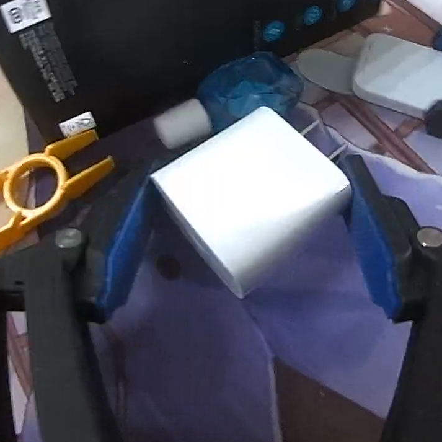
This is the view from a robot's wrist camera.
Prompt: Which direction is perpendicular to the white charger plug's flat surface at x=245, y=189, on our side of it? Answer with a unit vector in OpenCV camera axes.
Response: x=-0.04, y=-0.36, z=-0.93

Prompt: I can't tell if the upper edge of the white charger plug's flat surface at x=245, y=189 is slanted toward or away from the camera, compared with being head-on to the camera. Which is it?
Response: Away

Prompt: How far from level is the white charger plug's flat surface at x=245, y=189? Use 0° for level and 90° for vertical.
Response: 2 deg

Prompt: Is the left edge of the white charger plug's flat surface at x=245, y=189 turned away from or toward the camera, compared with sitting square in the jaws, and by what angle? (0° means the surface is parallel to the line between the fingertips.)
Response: 1 deg toward

